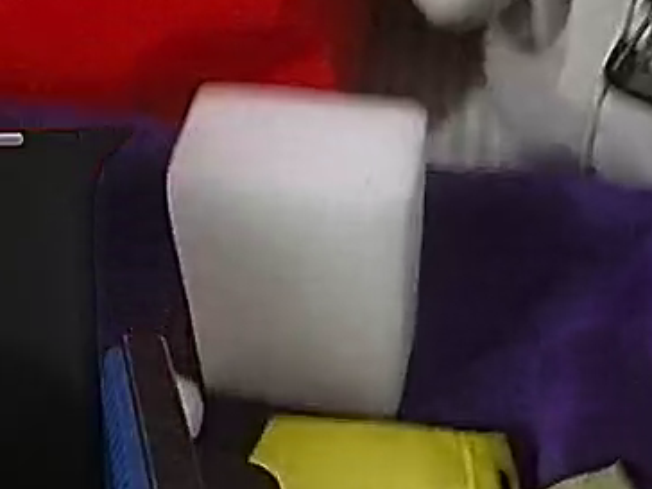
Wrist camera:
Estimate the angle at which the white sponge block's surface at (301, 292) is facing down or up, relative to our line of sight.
Down by 44°
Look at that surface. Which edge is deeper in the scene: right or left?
The left edge
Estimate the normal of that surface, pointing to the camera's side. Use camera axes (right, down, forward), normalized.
(-0.22, 0.65, -0.73)
